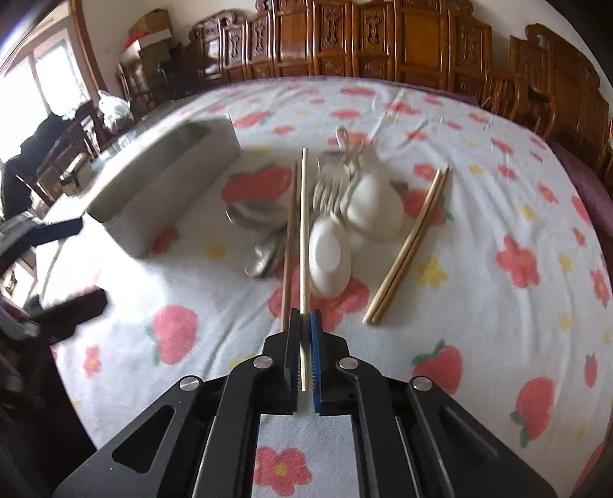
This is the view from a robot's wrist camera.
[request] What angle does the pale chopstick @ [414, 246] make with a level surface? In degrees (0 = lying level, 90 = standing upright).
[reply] 0 deg
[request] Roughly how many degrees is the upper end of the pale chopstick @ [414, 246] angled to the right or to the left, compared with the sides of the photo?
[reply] 25 deg right
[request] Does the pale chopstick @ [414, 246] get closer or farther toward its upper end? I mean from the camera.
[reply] farther
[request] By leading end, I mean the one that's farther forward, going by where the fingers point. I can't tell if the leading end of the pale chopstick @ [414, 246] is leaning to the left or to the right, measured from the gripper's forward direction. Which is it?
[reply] right
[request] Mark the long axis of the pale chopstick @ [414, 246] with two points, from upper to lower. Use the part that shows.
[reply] [447, 167] and [373, 323]
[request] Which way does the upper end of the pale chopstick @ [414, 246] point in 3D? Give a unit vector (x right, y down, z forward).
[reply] [0.59, -0.69, 0.43]
